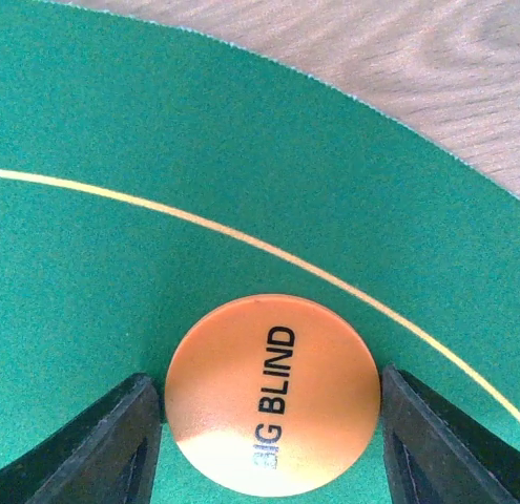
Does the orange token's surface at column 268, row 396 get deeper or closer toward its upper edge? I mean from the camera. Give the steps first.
Normal (right, down, forward): [-0.01, 0.13, -0.99]
Result: closer
